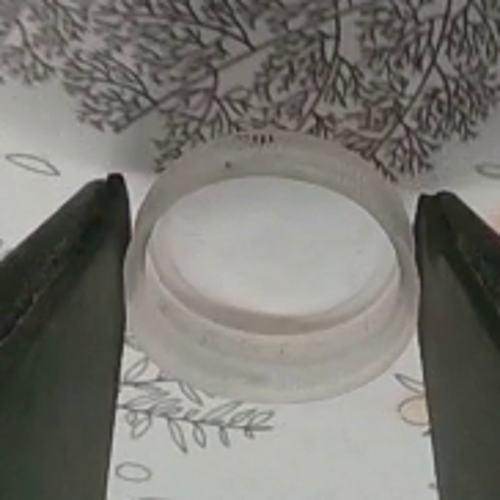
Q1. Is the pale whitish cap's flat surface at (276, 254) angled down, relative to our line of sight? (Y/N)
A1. Y

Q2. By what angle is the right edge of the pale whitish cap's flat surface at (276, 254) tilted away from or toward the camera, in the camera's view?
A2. toward by 2 deg

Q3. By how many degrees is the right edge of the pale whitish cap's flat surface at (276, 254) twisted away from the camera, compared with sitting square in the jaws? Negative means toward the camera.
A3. -1

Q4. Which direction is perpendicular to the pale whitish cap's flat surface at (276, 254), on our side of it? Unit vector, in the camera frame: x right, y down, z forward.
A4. x=-0.05, y=0.65, z=-0.76

